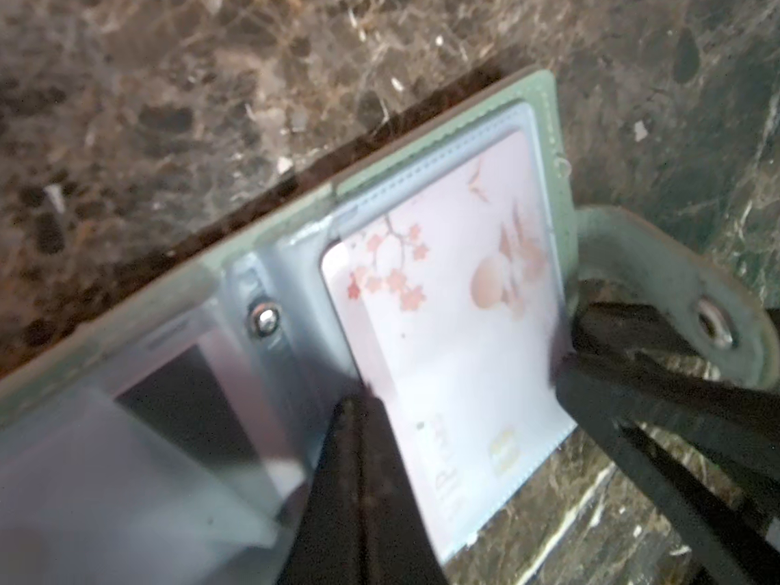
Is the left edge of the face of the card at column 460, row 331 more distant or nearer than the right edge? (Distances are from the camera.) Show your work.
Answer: Normal (right, down, forward): (0.53, 0.35, -0.77)
Result: nearer
